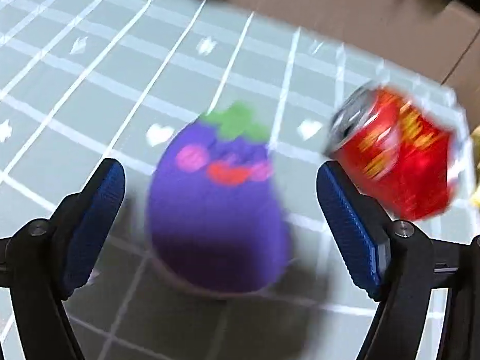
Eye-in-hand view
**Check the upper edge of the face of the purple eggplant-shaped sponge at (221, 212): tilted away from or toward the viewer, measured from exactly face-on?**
away from the viewer

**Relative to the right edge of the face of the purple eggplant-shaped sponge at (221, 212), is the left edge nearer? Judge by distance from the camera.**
yes

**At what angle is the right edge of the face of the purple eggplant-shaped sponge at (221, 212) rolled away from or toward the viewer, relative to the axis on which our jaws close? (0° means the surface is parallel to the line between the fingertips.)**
11° away from the viewer

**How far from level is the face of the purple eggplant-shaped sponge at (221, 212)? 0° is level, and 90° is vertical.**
1°

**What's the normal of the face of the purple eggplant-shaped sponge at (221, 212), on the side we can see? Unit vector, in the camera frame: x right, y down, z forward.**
x=0.26, y=-0.46, z=-0.85

